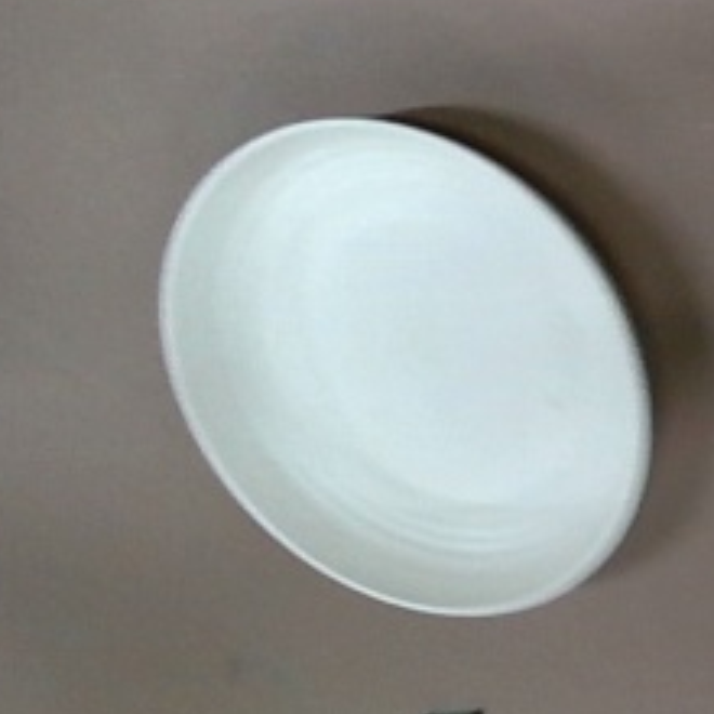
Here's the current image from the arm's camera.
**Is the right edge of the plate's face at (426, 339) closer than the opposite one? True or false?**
true

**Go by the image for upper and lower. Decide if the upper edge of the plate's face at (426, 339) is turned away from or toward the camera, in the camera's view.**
toward the camera

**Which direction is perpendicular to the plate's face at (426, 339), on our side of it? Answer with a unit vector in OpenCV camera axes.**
[-0.58, 0.39, -0.72]

